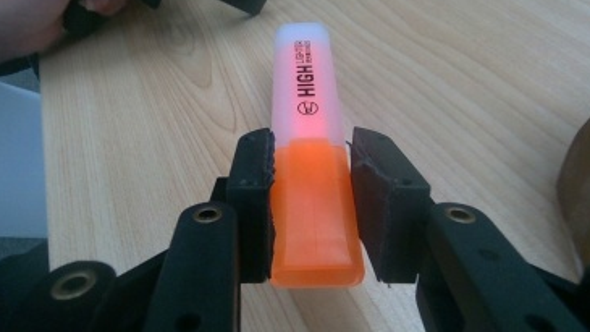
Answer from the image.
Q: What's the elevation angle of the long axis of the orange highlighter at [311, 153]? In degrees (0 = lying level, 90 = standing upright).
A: 6°
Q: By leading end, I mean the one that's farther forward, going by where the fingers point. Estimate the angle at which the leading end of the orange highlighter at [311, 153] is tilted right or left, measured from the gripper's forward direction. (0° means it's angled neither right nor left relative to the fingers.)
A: 1° right
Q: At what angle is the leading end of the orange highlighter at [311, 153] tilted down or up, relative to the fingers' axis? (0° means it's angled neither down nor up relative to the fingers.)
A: 30° up
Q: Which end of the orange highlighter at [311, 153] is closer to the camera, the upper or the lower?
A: the lower end
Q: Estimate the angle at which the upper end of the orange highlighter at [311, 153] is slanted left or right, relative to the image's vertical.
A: 3° left
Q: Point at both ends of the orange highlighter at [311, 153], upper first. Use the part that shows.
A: [304, 23] and [317, 287]
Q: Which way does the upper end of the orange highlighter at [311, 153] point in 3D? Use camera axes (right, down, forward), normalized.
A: [-0.01, -0.78, 0.62]
